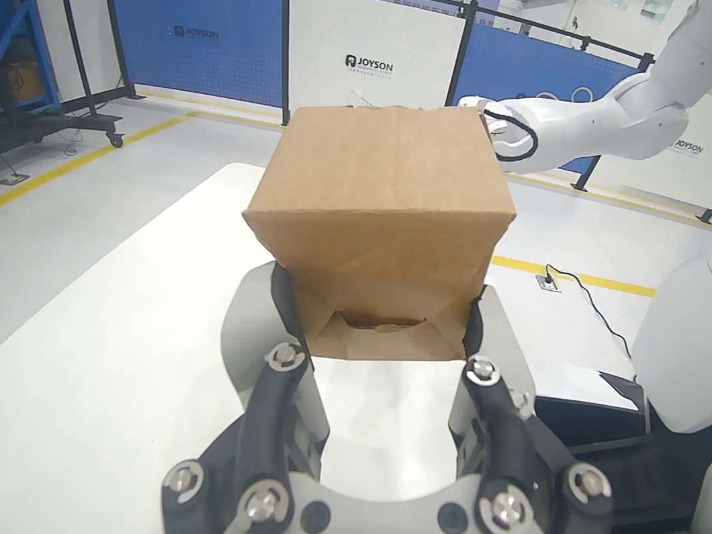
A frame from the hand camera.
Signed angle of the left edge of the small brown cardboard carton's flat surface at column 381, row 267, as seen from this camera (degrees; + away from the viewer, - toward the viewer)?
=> 5
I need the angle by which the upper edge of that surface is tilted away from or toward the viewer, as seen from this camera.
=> Toward by 47°
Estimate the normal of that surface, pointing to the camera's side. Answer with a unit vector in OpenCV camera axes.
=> (-0.11, 0.73, -0.67)
